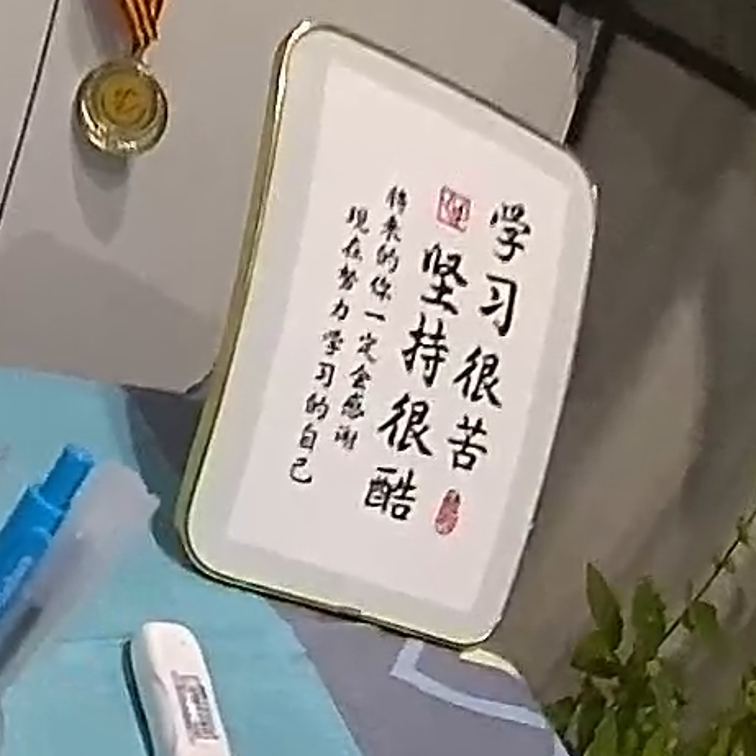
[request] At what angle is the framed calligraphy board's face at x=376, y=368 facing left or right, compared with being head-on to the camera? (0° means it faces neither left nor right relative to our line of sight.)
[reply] Right by 31 degrees.
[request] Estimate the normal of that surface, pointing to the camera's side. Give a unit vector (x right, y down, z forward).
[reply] (0.51, 0.08, -0.85)
